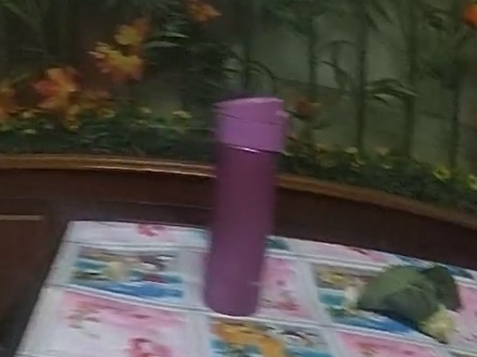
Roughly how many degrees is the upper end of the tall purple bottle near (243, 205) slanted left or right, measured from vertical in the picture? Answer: 6 degrees right
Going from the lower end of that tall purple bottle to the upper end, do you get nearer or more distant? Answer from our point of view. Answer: nearer
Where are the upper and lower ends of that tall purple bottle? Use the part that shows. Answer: (252, 94) and (229, 316)
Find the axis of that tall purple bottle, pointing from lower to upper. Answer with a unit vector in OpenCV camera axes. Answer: x=0.12, y=-0.97, z=-0.20
